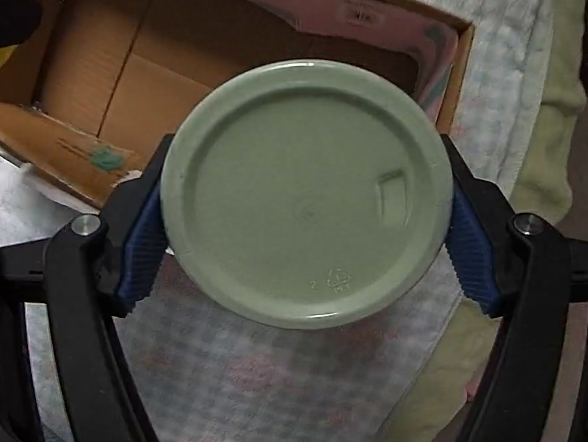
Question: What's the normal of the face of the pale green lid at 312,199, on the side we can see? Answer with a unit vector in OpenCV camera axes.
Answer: x=-0.01, y=0.30, z=-0.95

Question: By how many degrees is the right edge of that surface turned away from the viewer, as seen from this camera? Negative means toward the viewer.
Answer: 2

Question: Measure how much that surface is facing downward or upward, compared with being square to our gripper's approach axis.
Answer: 23 deg up

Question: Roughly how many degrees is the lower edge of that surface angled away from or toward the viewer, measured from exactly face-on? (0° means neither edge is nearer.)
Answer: 15 deg away

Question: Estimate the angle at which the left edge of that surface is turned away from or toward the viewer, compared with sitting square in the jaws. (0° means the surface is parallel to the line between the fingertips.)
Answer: 1 deg toward

